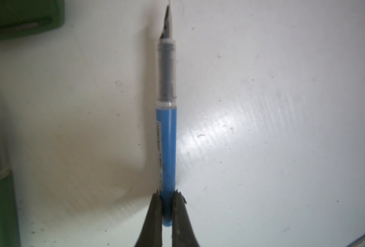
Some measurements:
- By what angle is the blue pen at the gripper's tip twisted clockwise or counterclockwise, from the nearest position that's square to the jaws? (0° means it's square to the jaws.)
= 0°
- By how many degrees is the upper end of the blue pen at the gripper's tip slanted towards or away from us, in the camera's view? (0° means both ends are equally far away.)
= 7° towards us
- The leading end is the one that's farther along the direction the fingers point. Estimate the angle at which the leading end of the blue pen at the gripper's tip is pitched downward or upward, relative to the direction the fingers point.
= 70° upward
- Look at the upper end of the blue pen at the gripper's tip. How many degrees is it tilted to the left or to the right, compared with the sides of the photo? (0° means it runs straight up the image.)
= 1° to the left
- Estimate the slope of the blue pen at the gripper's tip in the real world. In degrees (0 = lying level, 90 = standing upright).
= 9°
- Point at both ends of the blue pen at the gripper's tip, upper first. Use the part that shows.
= (165, 4) and (167, 226)
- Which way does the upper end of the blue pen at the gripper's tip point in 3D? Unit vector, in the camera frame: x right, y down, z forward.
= [0.00, -0.99, -0.12]
